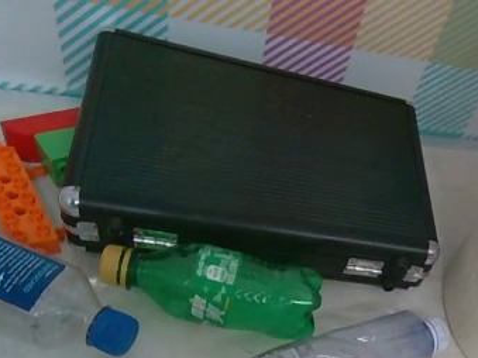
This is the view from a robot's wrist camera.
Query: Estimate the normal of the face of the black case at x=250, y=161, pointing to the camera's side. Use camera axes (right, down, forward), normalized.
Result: x=0.13, y=-0.68, z=-0.72
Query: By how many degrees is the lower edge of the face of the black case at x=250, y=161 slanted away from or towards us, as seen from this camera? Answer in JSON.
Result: {"direction": "towards", "degrees": 45}
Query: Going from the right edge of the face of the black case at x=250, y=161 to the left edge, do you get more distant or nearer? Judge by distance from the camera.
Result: nearer
